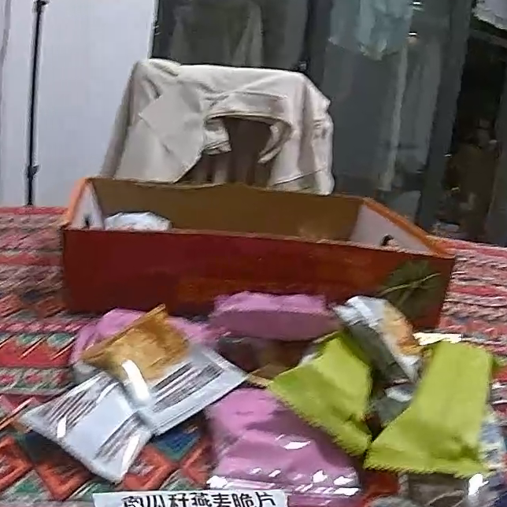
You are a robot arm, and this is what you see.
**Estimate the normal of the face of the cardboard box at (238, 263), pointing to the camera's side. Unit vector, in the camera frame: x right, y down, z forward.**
x=0.19, y=0.35, z=-0.92

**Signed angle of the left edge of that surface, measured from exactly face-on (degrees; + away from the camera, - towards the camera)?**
-11

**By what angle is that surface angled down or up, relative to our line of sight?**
Down by 22°.

